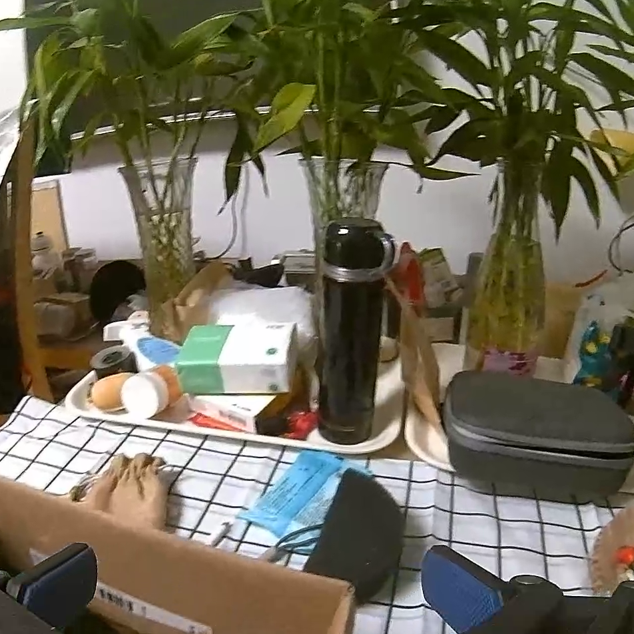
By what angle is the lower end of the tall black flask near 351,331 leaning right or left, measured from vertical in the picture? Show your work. Ends: lower 341,443; upper 359,218
Result: Left by 5 degrees.
